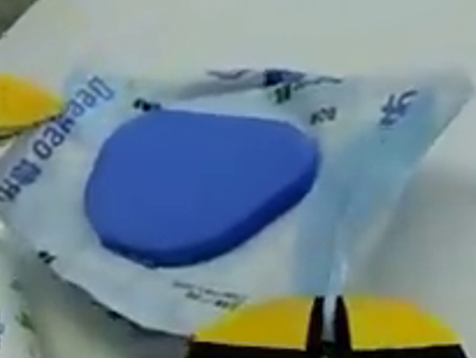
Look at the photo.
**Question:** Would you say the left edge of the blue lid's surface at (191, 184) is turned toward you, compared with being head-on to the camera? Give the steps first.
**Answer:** Normal (right, down, forward): [-0.40, -0.57, -0.72]
Result: No

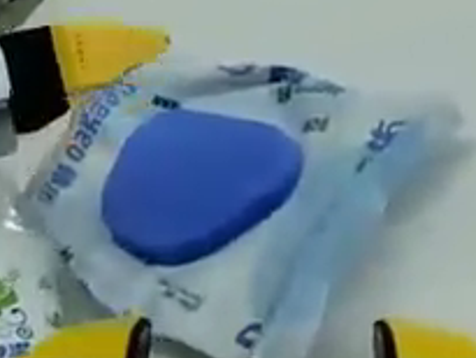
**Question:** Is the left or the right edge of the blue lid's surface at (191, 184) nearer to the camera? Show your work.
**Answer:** Normal (right, down, forward): [-0.51, -0.59, -0.63]
Result: The right edge

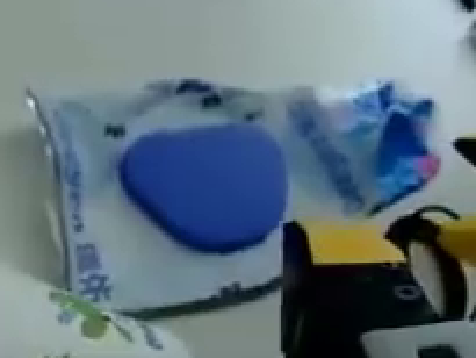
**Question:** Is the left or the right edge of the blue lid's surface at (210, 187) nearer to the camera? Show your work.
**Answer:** Normal (right, down, forward): [0.56, -0.49, -0.67]
Result: The left edge

